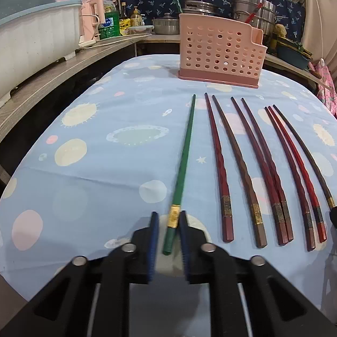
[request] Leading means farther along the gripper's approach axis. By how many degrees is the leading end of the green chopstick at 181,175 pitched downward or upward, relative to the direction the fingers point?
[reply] Up by 38 deg.
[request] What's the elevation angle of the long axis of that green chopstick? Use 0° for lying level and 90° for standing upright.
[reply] 0 deg.
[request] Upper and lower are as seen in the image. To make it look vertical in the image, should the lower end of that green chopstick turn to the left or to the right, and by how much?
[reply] Turn it right by 10 deg.
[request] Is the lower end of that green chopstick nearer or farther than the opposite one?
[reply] Nearer.
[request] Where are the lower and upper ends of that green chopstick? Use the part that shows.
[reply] 165,255 and 194,94
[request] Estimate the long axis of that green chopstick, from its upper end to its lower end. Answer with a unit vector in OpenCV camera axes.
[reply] [-0.19, 0.77, -0.61]
